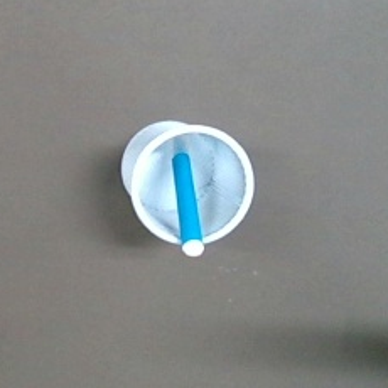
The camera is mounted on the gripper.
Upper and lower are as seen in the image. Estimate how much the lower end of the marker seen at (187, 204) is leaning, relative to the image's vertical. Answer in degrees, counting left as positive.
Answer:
-8
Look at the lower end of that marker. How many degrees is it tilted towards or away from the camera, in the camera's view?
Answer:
Towards the camera by 45°
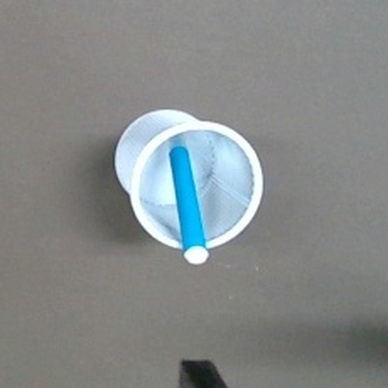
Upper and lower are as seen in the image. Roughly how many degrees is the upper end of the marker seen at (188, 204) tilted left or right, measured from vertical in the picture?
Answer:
Left by 10°
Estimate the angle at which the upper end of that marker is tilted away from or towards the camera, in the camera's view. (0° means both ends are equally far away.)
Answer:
Away from the camera by 36°
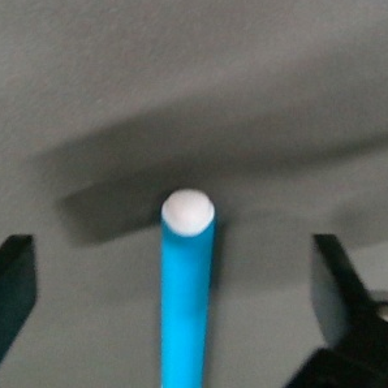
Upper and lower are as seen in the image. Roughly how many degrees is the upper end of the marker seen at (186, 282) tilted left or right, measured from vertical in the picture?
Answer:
Right by 2°
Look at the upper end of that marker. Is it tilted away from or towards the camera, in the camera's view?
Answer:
Towards the camera
